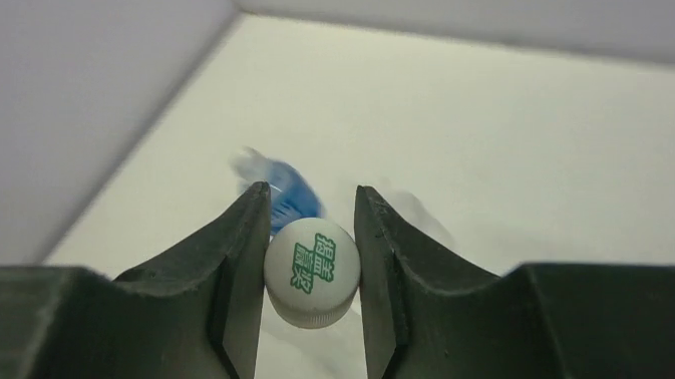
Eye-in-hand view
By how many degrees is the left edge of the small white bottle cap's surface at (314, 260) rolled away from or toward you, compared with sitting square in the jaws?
Toward by 2°.
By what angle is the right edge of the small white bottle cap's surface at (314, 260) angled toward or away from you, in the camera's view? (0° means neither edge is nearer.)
Away by 1°.
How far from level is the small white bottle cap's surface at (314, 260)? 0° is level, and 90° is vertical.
23°.
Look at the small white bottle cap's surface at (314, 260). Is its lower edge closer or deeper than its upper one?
Closer.
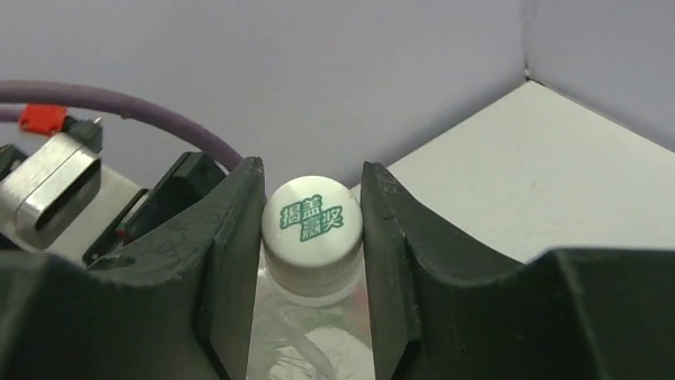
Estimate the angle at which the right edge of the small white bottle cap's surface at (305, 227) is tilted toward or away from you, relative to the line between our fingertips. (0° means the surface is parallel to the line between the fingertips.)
Toward by 7°.
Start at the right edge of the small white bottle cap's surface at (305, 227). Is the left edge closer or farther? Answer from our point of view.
Farther.
